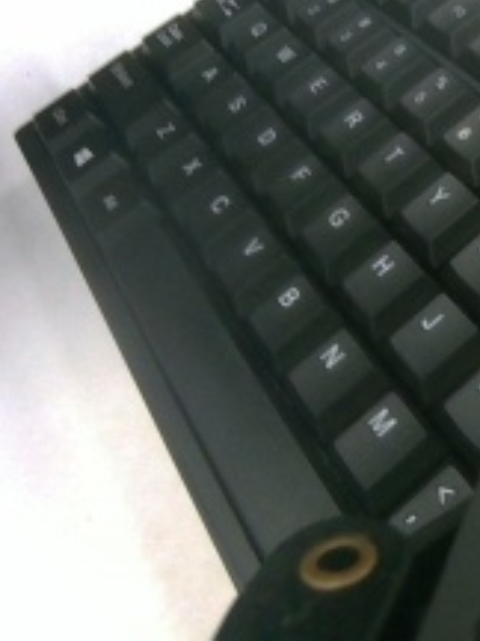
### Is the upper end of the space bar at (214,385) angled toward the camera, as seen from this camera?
no

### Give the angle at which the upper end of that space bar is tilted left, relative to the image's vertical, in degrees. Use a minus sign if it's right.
30

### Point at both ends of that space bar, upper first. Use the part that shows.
(123,224) and (301,537)

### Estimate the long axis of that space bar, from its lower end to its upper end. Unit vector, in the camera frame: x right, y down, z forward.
x=-0.36, y=-0.62, z=0.70

